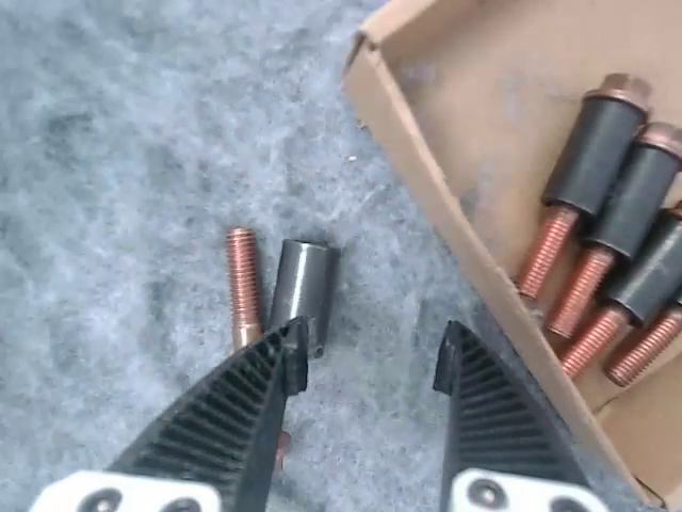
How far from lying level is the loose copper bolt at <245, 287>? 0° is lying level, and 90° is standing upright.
1°.
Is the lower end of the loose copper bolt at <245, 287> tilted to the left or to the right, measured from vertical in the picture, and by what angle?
5° to the right.
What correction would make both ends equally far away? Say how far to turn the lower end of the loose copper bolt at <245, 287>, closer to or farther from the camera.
Turn it 5° closer to the camera.
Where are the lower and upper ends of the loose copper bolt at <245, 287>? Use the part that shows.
<250, 348> and <240, 227>
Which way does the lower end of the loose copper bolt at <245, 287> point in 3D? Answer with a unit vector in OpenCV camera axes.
[0.08, 1.00, 0.03]
